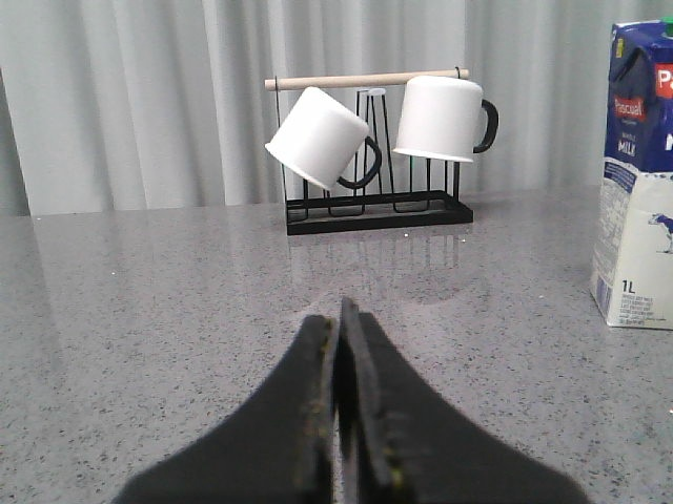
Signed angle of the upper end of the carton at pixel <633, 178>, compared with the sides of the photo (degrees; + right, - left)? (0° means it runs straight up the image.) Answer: 2
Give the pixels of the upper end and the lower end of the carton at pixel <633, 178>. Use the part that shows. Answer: <638, 21> and <628, 327>
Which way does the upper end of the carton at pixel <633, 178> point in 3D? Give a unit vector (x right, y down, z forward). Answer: x=-0.04, y=-0.98, z=-0.18
